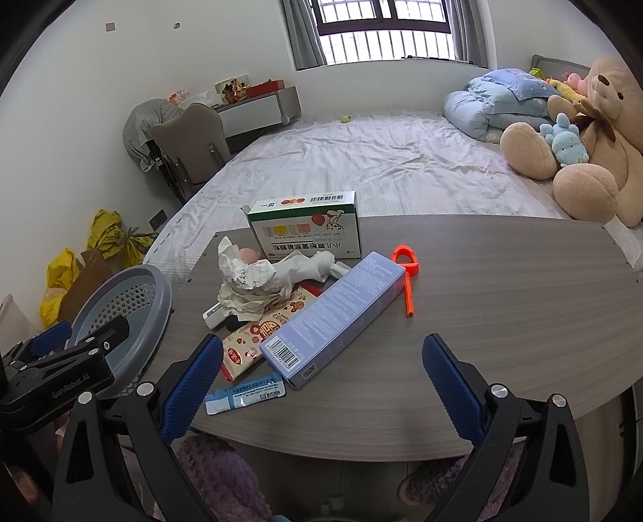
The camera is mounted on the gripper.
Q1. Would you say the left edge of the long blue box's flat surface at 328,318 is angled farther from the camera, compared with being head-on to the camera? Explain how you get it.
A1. Normal (right, down, forward): [-0.18, -0.71, -0.68]
Result: yes

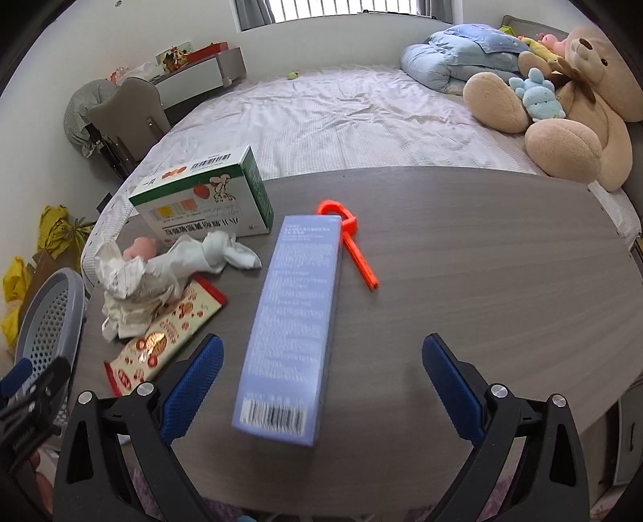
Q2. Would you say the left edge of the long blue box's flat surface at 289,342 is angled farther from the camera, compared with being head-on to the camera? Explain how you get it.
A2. Normal (right, down, forward): [-0.12, -0.59, -0.80]
Result: yes

